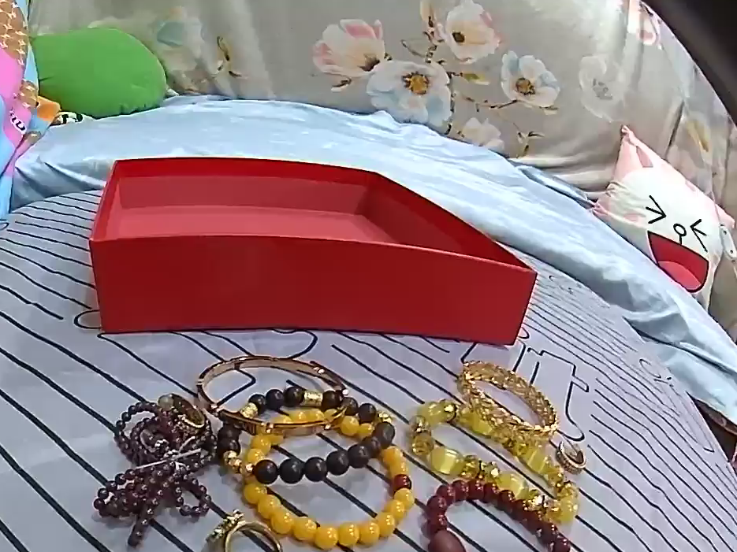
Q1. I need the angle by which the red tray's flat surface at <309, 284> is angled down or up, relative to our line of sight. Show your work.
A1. Normal (right, down, forward): x=0.36, y=0.42, z=-0.83
Result: down by 27 degrees

